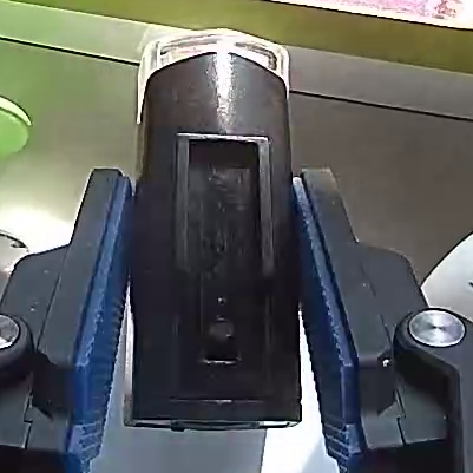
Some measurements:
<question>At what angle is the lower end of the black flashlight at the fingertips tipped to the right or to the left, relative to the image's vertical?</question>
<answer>To the right by 4 deg.</answer>
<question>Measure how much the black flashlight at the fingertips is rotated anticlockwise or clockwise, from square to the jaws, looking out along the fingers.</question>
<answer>Anticlockwise by 5 deg.</answer>
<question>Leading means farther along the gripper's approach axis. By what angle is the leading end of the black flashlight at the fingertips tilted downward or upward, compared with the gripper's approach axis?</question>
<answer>Upward by 46 deg.</answer>
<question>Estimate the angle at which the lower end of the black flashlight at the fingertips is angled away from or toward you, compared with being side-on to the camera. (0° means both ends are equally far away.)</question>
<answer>Toward me by 12 deg.</answer>
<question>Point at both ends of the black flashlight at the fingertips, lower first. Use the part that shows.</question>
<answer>(229, 430) and (204, 35)</answer>
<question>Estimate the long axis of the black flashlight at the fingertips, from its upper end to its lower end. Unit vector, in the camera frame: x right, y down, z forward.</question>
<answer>x=0.07, y=0.98, z=-0.19</answer>
